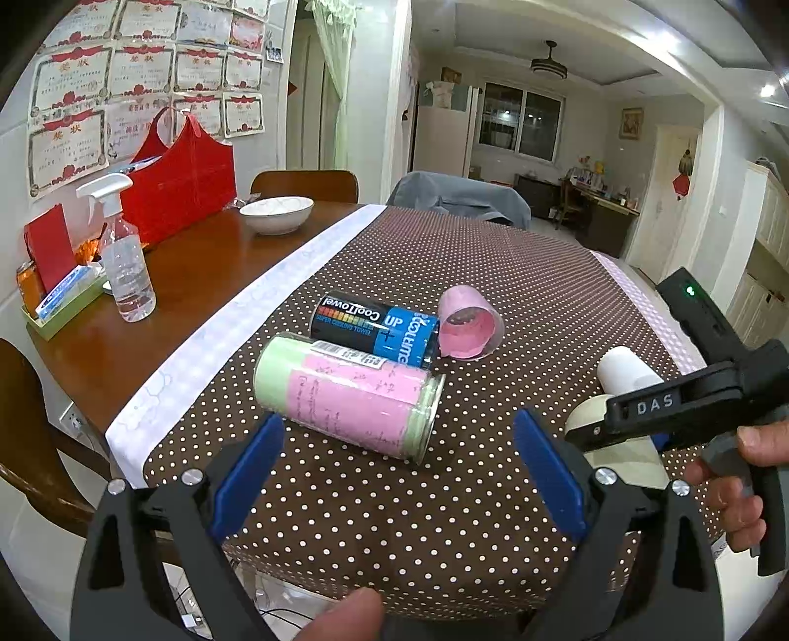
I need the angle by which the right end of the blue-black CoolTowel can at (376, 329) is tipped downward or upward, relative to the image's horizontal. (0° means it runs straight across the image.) Down by 17 degrees.
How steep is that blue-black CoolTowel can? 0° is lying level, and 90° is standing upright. 0 degrees.
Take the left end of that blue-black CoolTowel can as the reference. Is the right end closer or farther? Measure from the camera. Closer.
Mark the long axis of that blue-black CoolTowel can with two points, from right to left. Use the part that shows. (438, 348) and (314, 310)
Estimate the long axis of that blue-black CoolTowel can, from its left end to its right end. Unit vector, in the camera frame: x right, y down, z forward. x=0.92, y=0.27, z=-0.27
